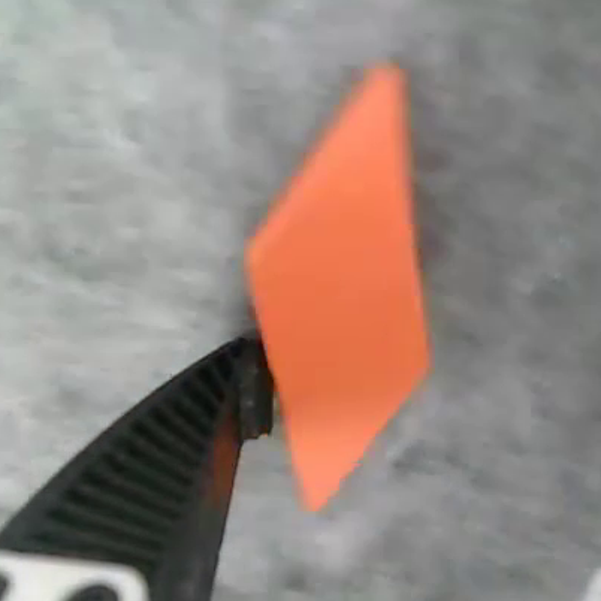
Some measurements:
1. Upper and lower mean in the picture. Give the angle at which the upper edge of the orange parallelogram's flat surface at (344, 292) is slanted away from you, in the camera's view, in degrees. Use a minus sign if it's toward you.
-26
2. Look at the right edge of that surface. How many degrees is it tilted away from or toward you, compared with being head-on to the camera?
away by 4 degrees
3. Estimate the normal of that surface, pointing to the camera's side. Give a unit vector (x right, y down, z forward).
(0.00, 0.44, -0.90)
